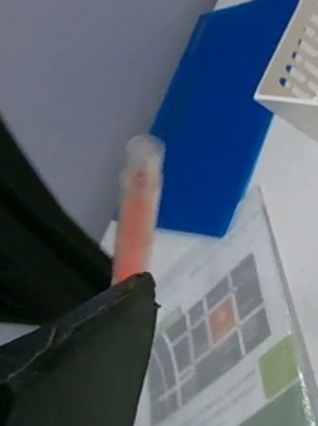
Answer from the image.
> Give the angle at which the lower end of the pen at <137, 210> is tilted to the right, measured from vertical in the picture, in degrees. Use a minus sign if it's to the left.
-7
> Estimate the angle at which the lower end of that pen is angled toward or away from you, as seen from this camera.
away by 42 deg
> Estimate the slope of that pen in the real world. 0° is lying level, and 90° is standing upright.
30 deg
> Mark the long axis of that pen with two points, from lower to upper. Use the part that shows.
<129, 286> and <146, 134>
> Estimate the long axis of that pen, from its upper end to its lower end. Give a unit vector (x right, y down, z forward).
(-0.11, 0.75, 0.66)
